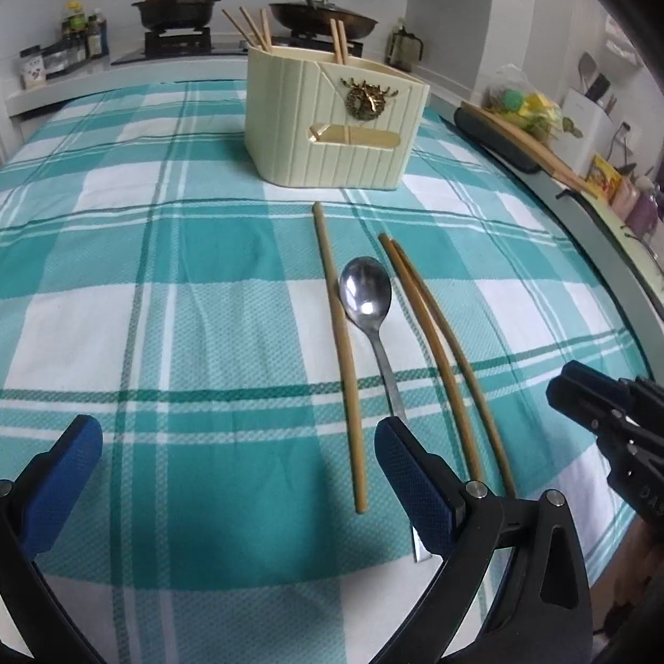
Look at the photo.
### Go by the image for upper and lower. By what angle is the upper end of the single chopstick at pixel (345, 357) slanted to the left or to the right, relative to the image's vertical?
Left by 9°.

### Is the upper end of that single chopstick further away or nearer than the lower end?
Further away.

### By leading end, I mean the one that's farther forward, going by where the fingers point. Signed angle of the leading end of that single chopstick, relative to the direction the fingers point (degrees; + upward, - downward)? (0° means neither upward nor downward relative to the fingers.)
39

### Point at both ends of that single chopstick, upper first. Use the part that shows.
(313, 202) and (361, 513)

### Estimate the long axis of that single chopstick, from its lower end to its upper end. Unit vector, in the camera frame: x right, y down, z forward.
x=-0.13, y=-0.82, z=0.56

